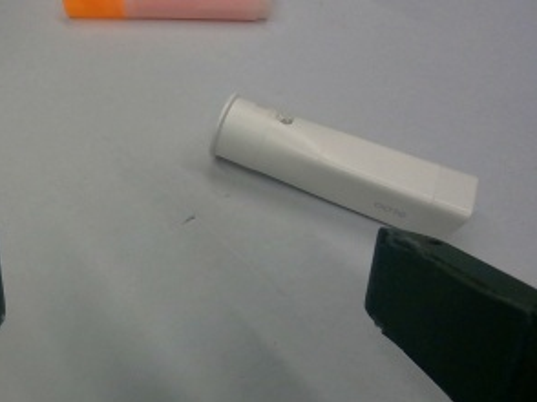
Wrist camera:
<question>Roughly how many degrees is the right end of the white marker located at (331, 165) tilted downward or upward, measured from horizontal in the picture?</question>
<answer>22° down</answer>
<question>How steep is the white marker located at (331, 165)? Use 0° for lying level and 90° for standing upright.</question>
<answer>4°</answer>
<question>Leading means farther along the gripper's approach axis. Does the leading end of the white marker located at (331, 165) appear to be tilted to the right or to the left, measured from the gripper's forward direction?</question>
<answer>left</answer>
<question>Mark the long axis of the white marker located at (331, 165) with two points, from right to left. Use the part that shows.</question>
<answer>(467, 220) and (220, 119)</answer>
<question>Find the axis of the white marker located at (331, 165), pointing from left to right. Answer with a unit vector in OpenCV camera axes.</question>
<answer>x=0.91, y=0.42, z=0.00</answer>
